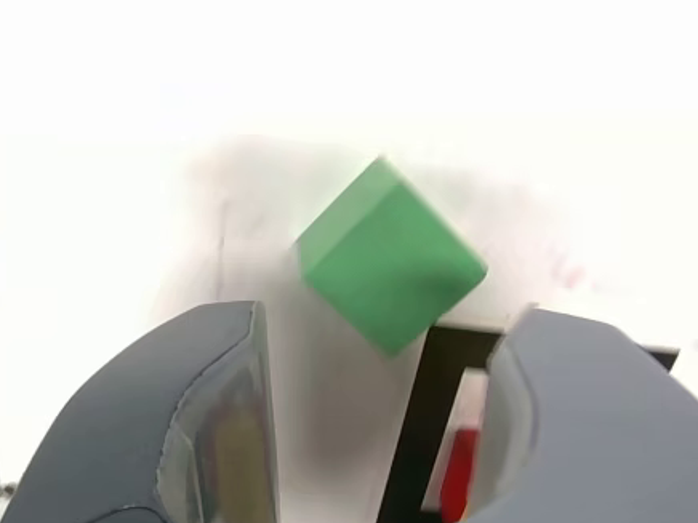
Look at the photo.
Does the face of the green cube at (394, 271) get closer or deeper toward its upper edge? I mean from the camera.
closer
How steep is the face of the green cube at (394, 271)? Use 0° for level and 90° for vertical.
5°
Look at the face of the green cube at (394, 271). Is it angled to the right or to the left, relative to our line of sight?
to the right
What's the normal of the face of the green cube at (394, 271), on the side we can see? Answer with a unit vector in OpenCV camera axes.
(0.08, 0.25, -0.96)
